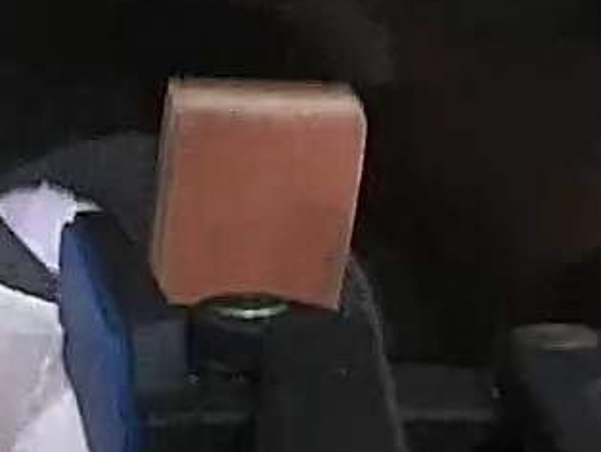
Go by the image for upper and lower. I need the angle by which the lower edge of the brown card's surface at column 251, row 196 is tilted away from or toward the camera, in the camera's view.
20 deg away
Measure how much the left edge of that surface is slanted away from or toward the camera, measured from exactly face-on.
6 deg toward
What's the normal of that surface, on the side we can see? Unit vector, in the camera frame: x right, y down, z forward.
x=0.13, y=0.36, z=-0.92
